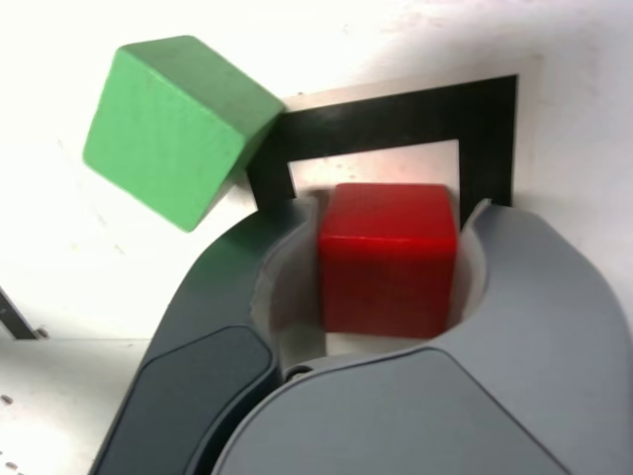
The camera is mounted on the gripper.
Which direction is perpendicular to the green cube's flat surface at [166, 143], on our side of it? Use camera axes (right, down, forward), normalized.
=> [-0.15, 0.51, -0.85]
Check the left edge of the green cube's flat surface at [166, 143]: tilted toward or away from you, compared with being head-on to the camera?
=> away from me
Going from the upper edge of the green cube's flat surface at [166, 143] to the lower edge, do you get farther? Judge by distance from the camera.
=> yes
